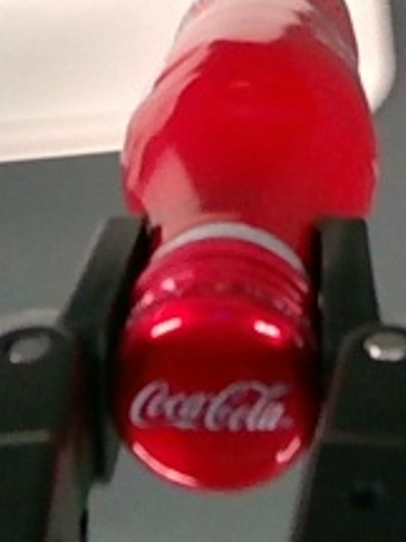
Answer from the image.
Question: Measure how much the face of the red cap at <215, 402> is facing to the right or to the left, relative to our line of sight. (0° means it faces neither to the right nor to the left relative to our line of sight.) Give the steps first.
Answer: Normal (right, down, forward): x=-0.07, y=0.48, z=-0.88
Result: Left by 4 degrees.

